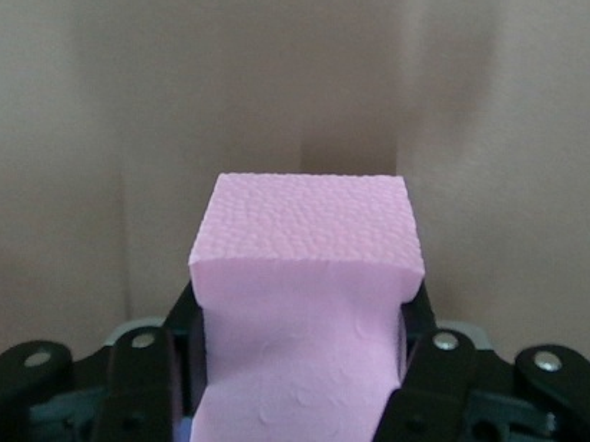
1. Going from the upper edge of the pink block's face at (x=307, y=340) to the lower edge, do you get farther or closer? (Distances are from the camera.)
Farther.
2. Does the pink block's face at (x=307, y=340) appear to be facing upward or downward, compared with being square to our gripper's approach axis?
Down.
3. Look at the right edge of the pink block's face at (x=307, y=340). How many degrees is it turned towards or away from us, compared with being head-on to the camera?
Towards by 1 deg.
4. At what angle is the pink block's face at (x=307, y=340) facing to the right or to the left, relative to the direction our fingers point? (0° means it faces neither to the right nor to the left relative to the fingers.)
Right by 2 deg.
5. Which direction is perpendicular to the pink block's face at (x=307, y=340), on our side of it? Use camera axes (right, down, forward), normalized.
[-0.04, 0.43, -0.90]
